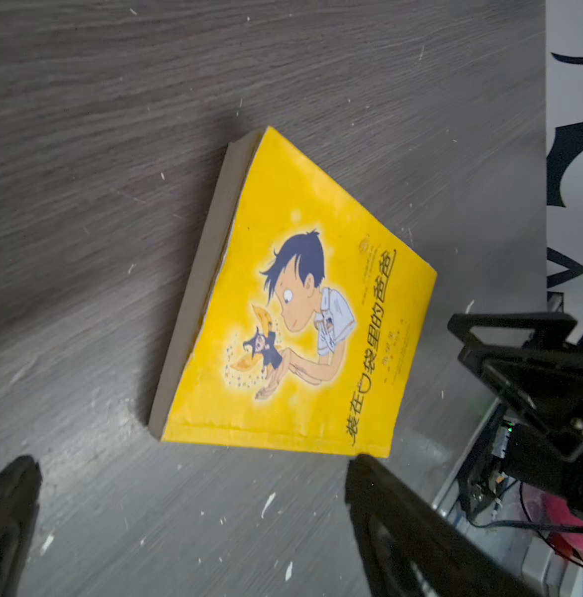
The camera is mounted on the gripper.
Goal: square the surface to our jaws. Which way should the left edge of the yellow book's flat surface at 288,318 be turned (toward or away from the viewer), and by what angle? turn it away from the viewer by 32 deg
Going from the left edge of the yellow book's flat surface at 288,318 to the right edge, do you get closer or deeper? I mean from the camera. deeper
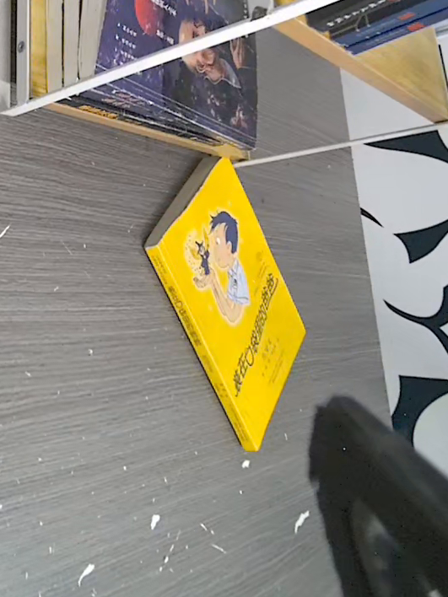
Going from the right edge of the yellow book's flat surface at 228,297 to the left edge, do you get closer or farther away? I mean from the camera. closer
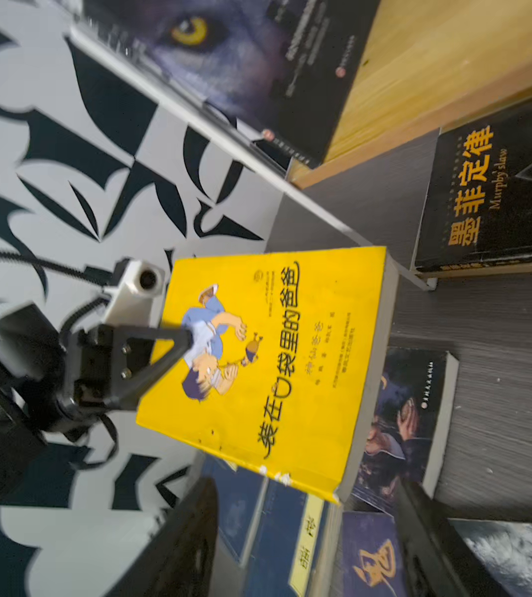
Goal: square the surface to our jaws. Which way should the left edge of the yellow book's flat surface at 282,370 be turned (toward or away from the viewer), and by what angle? turn it toward the viewer by 33 deg
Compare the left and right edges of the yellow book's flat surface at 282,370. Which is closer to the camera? right
